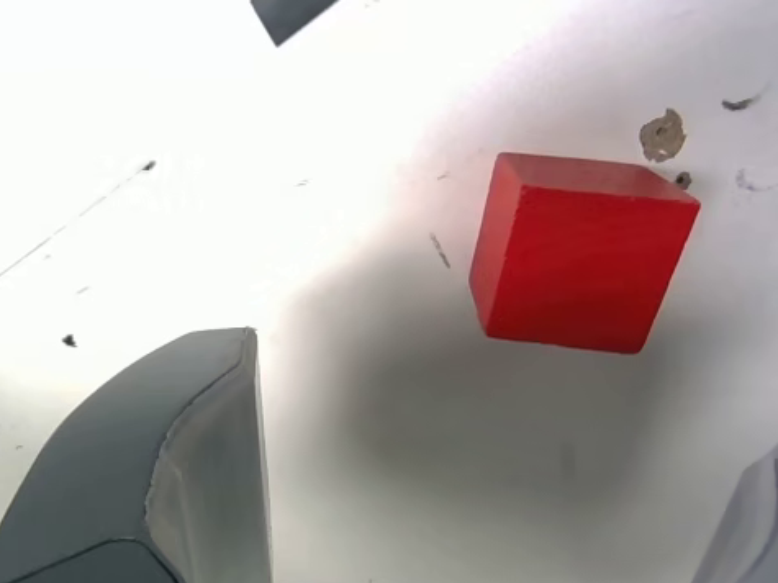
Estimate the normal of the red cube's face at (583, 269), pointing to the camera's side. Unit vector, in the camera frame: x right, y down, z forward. x=-0.02, y=0.39, z=-0.92
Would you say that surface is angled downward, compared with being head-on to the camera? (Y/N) Y
